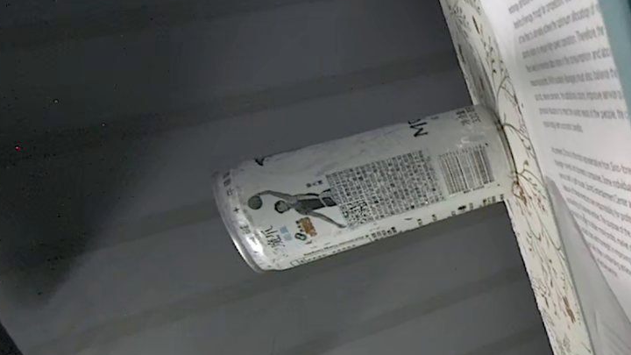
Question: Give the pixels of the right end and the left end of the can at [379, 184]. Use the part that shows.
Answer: [505, 144] and [228, 231]

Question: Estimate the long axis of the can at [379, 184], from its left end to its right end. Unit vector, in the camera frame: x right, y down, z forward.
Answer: (0.93, -0.35, -0.07)

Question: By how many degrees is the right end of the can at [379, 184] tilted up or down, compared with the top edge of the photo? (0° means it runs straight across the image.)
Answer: 17° up

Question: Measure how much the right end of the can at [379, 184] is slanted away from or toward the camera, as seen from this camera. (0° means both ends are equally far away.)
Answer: 0°

